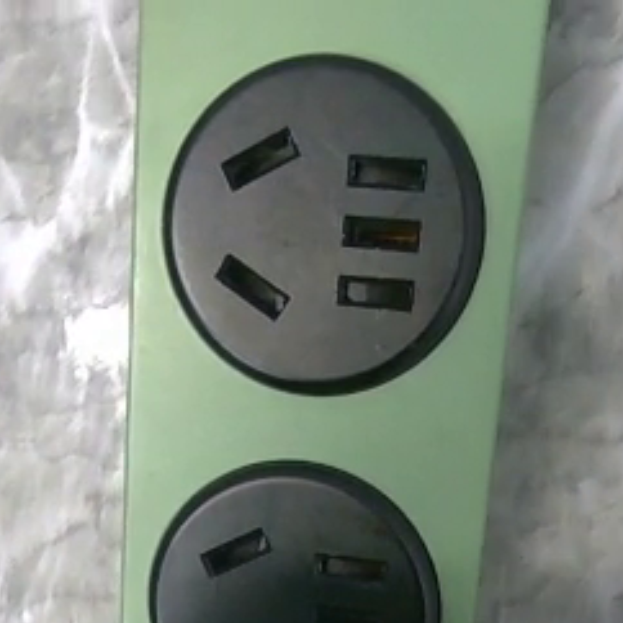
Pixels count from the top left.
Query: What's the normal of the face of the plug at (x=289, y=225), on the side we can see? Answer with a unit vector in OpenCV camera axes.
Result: (-0.10, -0.09, -0.99)
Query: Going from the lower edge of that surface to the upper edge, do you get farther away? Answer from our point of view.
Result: Yes.
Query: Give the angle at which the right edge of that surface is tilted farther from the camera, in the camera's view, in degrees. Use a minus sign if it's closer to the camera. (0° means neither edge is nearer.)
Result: -7
